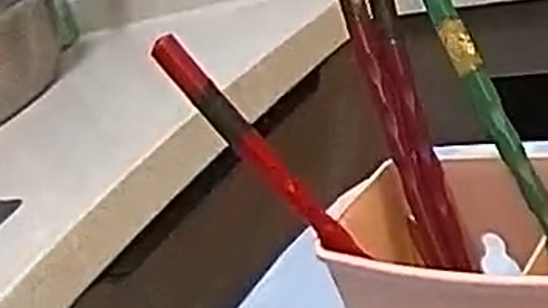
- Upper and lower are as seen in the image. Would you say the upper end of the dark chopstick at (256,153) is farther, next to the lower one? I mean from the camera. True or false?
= False
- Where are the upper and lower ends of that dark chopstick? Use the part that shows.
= (156,39) and (361,262)
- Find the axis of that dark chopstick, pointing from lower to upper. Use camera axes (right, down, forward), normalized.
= (-0.69, -0.69, -0.21)
